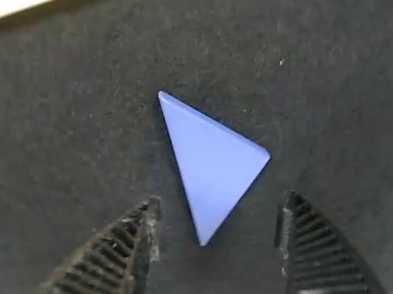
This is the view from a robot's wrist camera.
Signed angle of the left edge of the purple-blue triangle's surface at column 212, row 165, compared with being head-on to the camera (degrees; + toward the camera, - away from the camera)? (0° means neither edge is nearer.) 9
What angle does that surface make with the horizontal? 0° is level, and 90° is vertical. 1°
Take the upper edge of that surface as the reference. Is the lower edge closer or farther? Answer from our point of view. farther
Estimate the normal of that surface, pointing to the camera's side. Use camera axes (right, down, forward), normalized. x=0.10, y=0.40, z=-0.91
